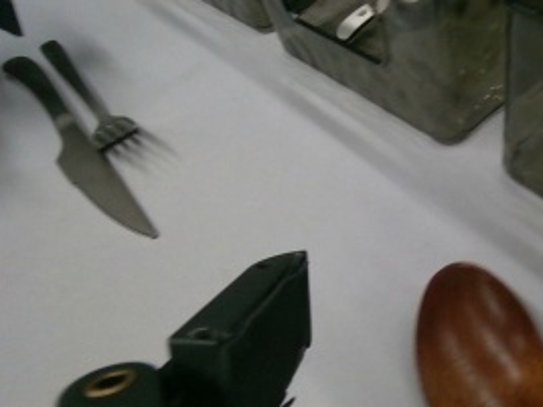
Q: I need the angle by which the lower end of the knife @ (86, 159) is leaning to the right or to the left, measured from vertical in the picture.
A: Right by 33 degrees
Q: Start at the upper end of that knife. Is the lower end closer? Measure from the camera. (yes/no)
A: Yes
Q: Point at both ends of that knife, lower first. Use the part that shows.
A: (141, 244) and (18, 57)
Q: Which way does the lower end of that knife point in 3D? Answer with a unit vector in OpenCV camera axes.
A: x=0.47, y=0.51, z=-0.72
